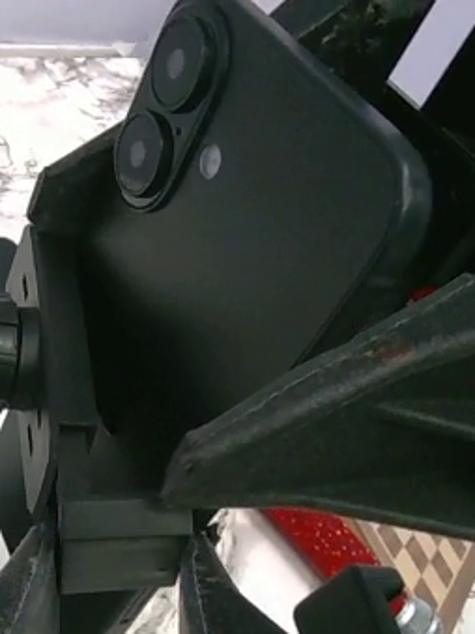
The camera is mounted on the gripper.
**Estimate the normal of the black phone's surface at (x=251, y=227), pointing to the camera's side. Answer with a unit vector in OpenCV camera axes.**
(-0.72, 0.00, -0.69)

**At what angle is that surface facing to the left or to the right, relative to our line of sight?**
Left by 46°.

